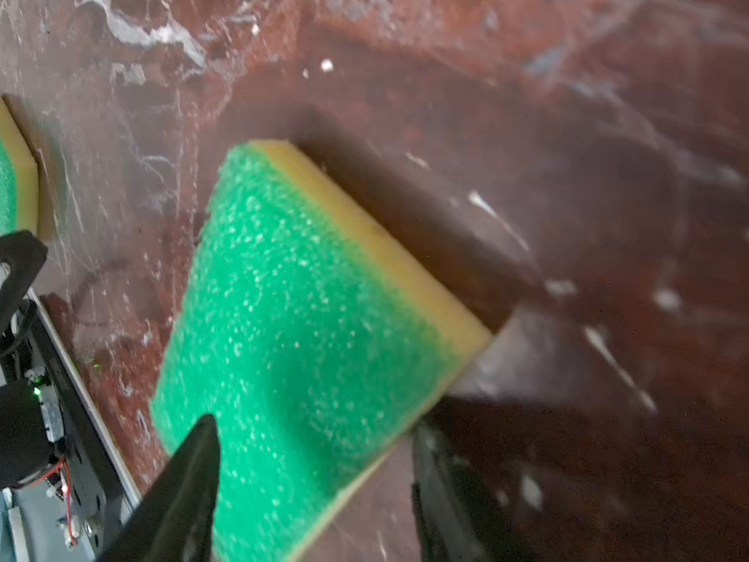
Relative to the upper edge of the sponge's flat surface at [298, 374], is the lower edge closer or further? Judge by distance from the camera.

Further.

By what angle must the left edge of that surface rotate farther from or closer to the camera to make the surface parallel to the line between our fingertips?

Turn it 39 degrees closer to the camera.

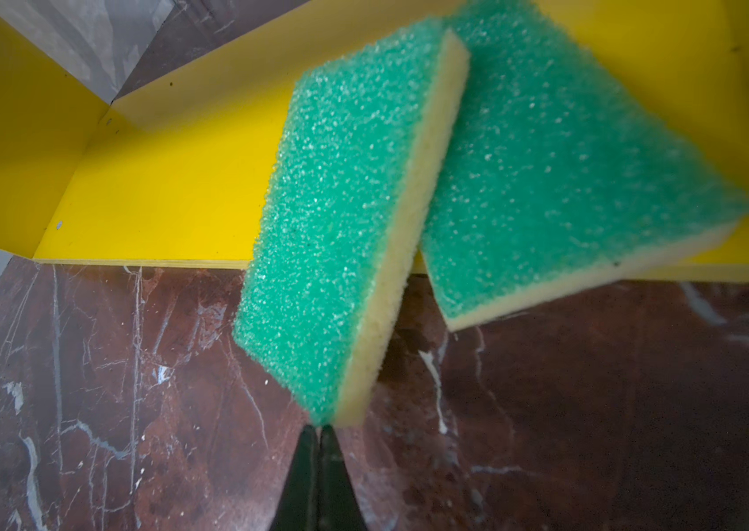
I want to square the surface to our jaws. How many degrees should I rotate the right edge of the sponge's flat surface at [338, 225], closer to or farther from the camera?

Turn it 41 degrees farther from the camera.

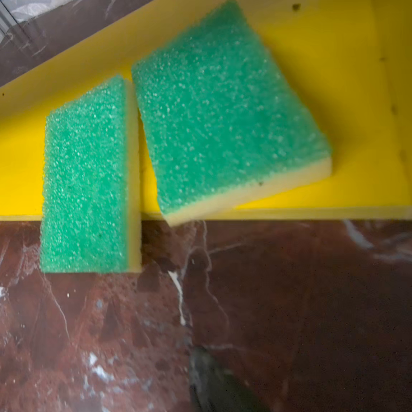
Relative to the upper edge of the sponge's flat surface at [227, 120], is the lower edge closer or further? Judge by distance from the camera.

Closer.

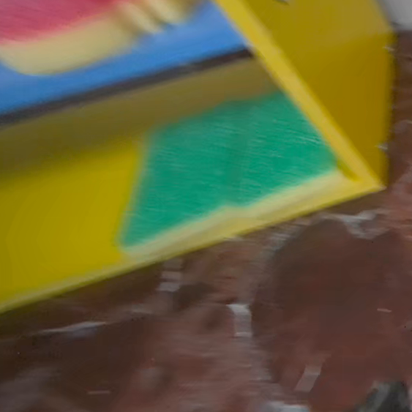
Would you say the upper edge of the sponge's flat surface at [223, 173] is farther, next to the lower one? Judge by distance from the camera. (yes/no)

Yes.

